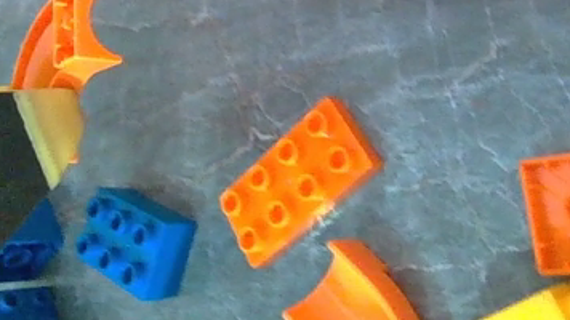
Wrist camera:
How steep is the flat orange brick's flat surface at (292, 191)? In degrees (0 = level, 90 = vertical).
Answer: 2°.
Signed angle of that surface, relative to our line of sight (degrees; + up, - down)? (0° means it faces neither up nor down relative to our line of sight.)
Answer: 2
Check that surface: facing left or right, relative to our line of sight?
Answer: Left.
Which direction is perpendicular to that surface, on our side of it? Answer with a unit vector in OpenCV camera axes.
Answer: [-0.56, -0.07, -0.83]
